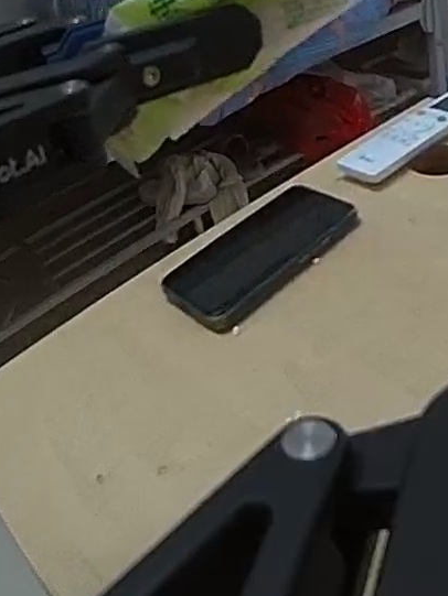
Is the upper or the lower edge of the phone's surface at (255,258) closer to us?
The lower edge.
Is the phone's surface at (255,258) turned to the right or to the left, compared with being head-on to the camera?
Left.
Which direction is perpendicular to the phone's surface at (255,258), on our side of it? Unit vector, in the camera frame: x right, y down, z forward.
(-0.28, -0.75, -0.59)
